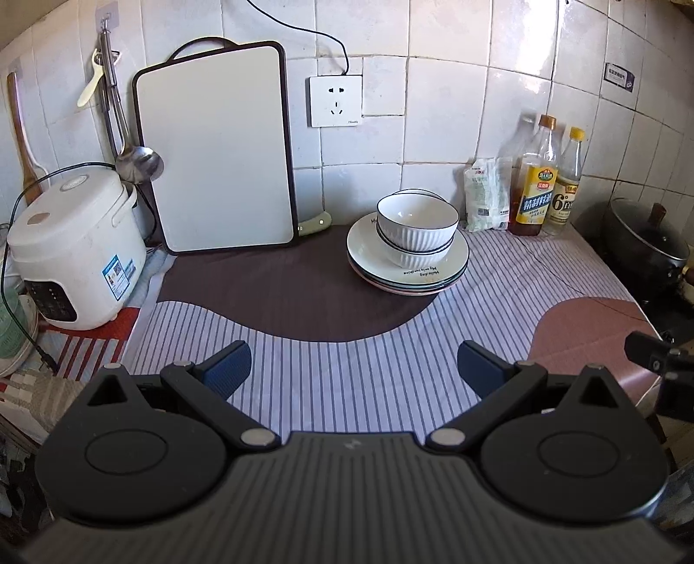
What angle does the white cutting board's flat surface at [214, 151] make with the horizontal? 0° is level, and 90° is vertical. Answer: 81 deg
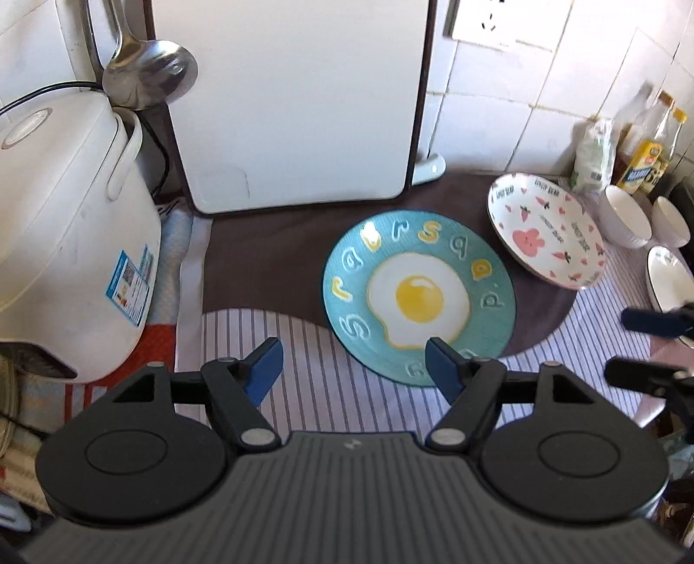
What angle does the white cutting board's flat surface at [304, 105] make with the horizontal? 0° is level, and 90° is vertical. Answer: 80 deg
